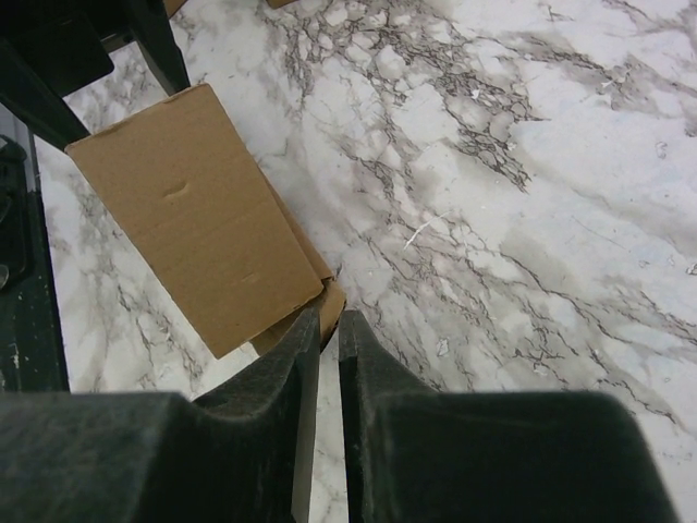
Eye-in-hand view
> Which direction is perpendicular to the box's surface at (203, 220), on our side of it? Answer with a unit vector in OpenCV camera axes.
[0.37, 0.17, -0.91]
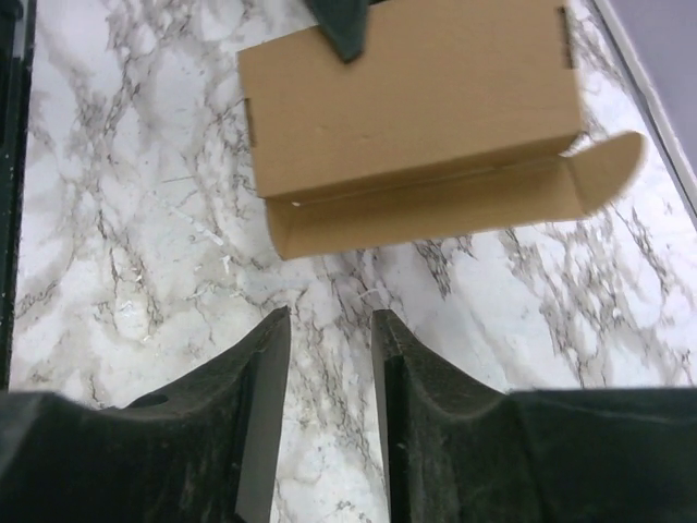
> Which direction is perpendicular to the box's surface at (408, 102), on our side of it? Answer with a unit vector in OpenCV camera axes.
[-0.33, 0.02, -0.94]
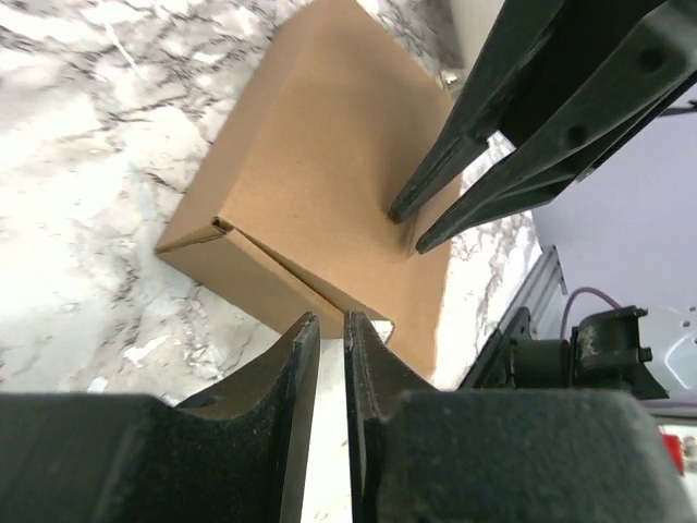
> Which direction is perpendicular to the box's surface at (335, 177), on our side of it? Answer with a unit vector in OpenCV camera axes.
[0.64, -0.25, -0.72]
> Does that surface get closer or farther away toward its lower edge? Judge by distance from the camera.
Closer
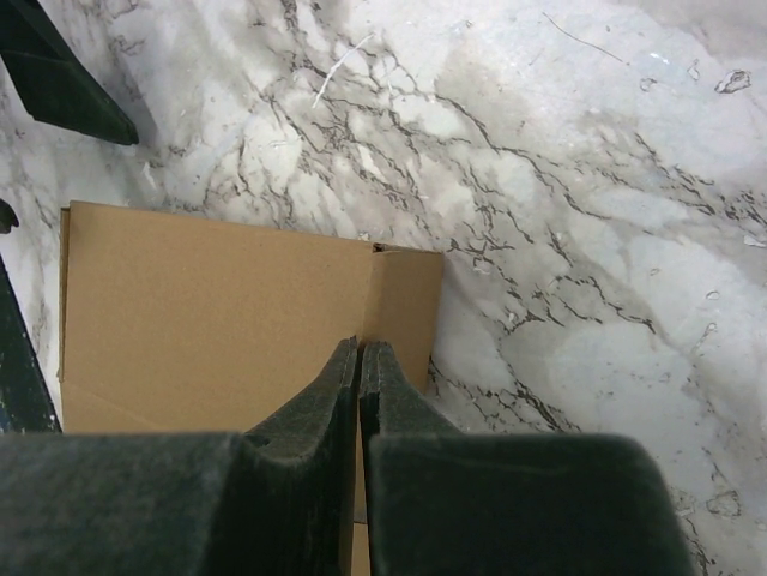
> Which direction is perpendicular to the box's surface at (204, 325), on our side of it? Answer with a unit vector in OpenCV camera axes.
[-0.47, 0.06, -0.88]
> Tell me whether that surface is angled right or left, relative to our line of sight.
Left
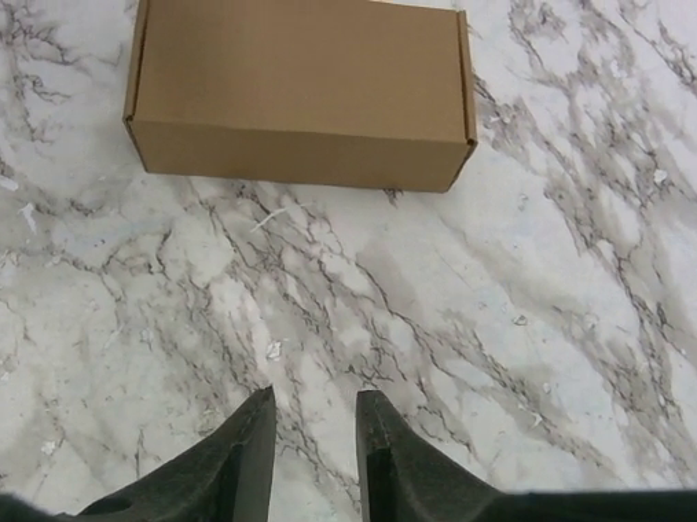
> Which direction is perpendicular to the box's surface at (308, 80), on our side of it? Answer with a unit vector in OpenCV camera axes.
[0.13, -0.37, -0.92]
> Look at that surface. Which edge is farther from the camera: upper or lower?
The upper edge
